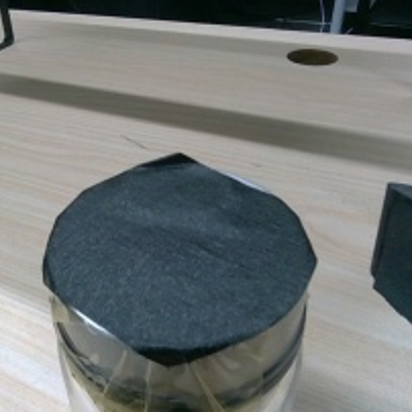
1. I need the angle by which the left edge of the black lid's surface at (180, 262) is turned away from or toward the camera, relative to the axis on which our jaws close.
5° away.
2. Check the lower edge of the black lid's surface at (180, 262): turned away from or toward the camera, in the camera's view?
Toward.
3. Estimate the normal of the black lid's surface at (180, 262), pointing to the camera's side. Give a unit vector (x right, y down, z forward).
[0.02, -0.76, -0.65]
